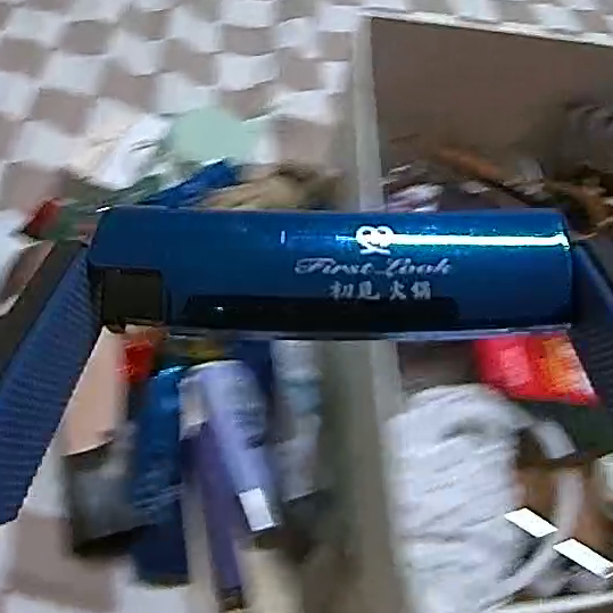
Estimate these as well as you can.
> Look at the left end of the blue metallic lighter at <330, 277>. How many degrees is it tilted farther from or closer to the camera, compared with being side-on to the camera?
Farther by 3 deg.
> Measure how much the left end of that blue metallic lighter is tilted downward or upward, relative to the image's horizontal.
Up by 1 deg.
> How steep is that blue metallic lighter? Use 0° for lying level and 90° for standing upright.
15 deg.
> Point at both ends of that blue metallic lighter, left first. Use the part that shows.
<87, 265> and <573, 272>
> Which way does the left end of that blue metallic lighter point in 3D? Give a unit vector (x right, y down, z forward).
x=-1.00, y=-0.02, z=0.08
